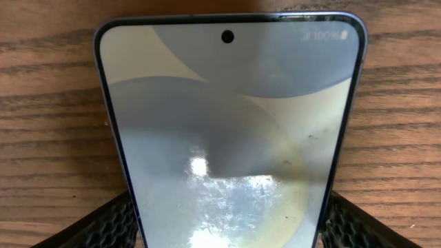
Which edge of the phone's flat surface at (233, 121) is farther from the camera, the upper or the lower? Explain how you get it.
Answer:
Normal (right, down, forward): x=-0.03, y=0.42, z=-0.90
Result: lower
